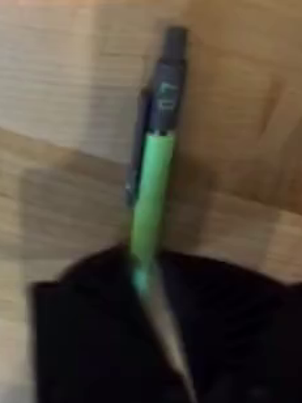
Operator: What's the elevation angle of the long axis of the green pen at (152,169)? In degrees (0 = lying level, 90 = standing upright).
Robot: 0 deg
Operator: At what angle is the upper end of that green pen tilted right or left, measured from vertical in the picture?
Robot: 7 deg right
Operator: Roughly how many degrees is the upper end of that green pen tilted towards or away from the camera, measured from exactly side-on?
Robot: 28 deg towards the camera
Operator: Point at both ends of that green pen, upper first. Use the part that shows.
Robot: (170,27) and (136,297)
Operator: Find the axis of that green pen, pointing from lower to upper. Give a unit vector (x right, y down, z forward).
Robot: (0.10, -0.87, -0.49)
